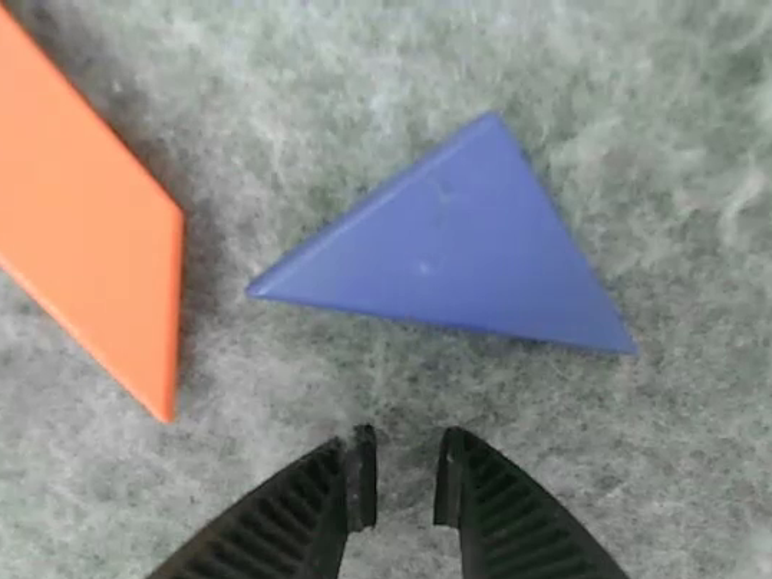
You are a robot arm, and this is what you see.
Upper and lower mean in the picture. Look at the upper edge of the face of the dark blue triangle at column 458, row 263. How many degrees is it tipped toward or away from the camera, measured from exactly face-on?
7° toward the camera
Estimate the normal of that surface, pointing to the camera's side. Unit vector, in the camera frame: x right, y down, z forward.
(0.05, 0.17, -0.98)
